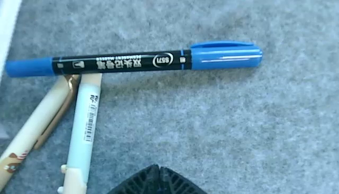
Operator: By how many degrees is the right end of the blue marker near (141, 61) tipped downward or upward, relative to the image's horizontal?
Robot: up by 4 degrees
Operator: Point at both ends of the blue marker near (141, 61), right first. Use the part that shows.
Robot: (262, 52) and (6, 71)
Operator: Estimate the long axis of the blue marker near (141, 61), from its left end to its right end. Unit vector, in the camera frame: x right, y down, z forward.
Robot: x=1.00, y=-0.08, z=0.04
